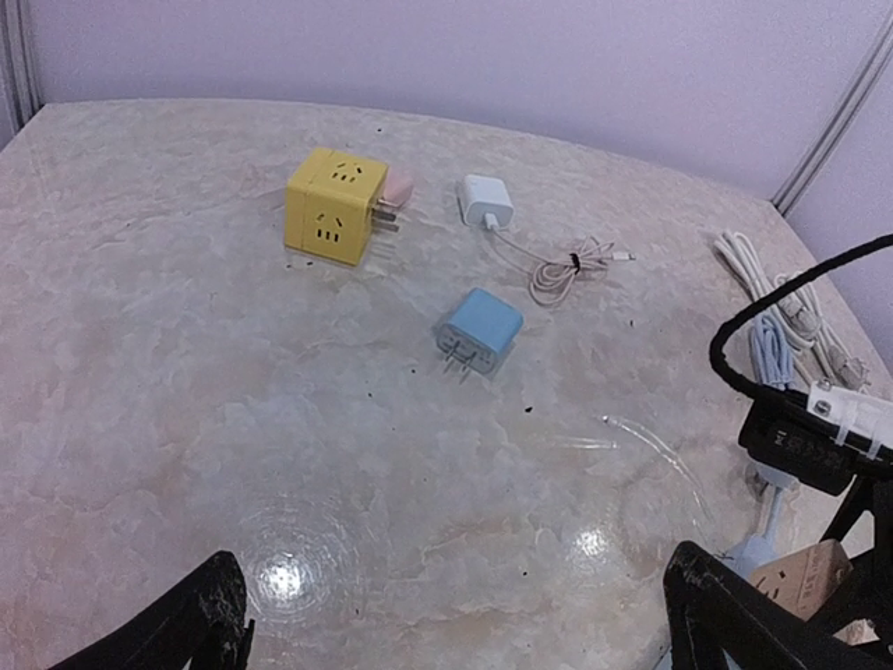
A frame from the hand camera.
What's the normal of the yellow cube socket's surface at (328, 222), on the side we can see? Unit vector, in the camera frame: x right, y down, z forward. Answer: (-0.16, 0.72, -0.68)
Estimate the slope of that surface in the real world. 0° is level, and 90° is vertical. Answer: 89°
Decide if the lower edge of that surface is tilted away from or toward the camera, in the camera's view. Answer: away
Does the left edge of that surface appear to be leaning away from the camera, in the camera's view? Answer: yes
